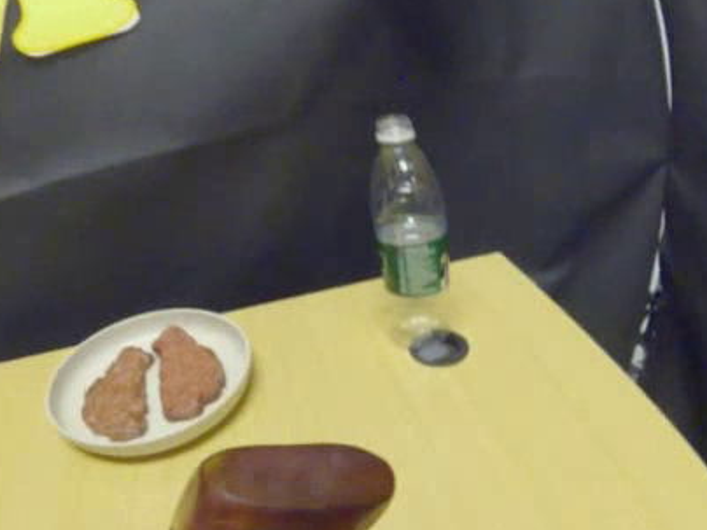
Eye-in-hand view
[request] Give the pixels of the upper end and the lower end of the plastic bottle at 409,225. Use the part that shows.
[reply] 390,114 and 420,338
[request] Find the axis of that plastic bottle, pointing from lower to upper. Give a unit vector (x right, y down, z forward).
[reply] (-0.12, -0.96, -0.24)
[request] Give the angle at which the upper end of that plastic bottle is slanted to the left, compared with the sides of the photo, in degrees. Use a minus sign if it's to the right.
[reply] 7
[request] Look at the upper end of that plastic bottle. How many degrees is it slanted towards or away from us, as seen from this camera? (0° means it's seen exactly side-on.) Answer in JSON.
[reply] {"direction": "towards", "degrees": 11}
